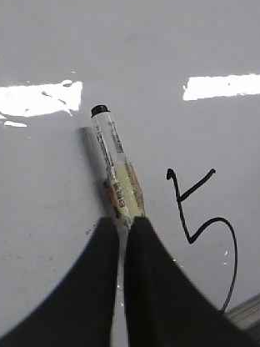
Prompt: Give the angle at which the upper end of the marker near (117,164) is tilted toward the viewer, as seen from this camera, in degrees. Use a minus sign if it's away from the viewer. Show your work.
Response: Ends: upper (98,105); lower (137,224)
Axis, lower to upper (right, down, forward): (-0.31, -0.94, 0.13)
Result: -10

